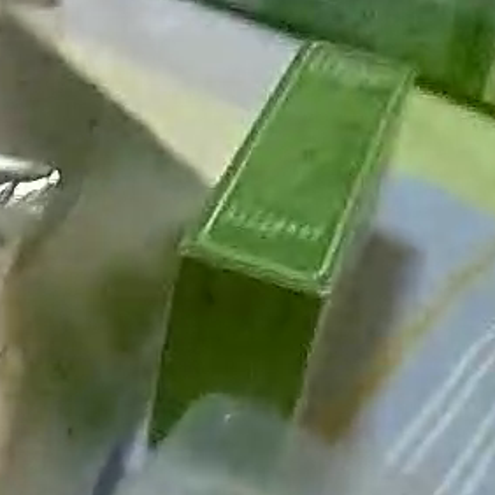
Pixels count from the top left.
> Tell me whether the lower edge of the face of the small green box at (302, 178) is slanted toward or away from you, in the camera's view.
toward
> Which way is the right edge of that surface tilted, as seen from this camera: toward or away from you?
away
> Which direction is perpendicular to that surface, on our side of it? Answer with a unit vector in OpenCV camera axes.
[0.17, -0.81, -0.56]
